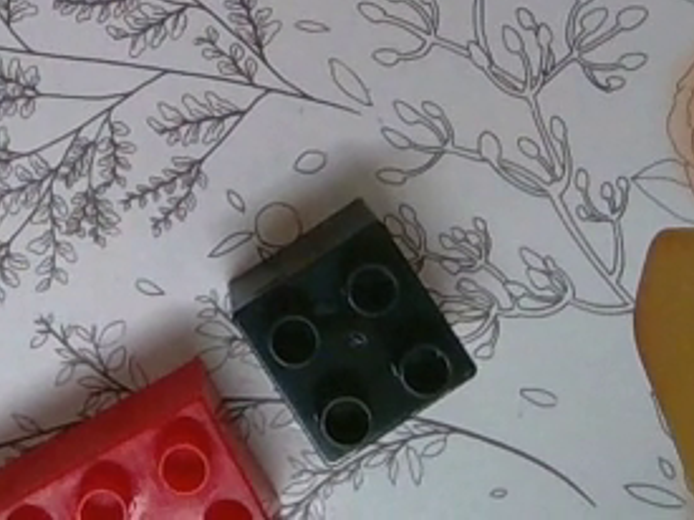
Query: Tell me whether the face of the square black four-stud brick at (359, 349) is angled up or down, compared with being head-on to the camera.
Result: Down
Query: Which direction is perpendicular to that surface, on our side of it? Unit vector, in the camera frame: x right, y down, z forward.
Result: [0.12, 0.22, -0.97]
